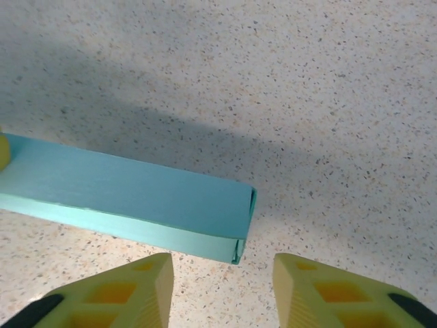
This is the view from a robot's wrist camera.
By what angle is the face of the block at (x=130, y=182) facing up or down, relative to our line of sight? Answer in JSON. {"direction": "up", "degrees": 42}
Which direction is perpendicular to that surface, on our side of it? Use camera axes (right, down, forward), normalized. [0.09, -0.72, -0.69]
